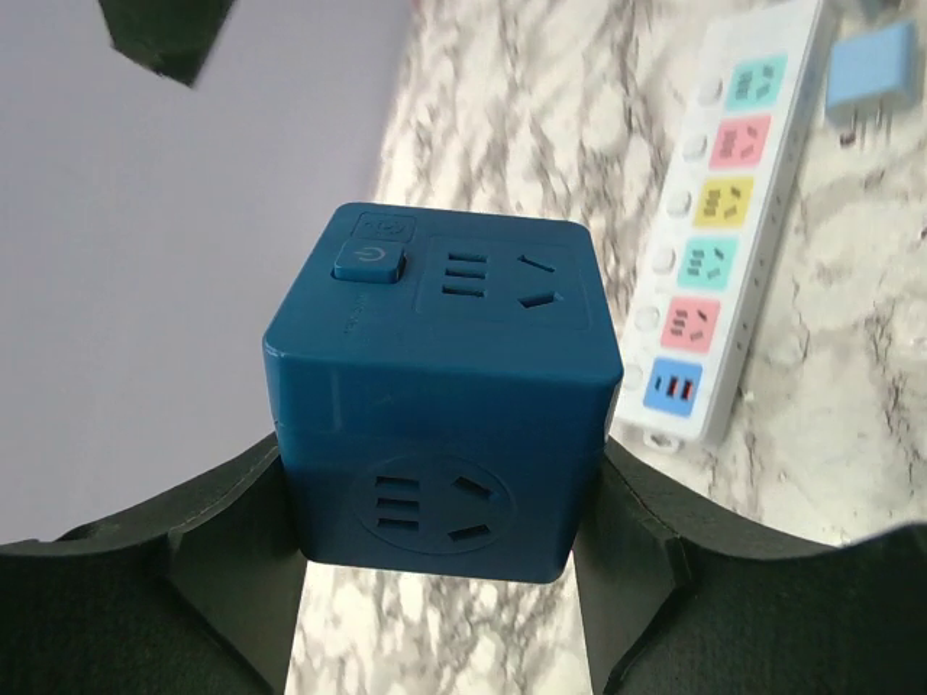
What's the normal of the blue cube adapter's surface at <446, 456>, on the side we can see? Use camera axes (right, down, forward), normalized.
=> [-0.06, 0.57, -0.82]
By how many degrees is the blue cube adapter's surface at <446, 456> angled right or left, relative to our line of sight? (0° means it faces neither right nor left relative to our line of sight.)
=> Left by 7°
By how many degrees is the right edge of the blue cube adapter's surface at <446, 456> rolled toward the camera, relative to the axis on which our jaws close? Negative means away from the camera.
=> 3
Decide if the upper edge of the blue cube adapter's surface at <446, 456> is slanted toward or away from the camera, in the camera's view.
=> Toward
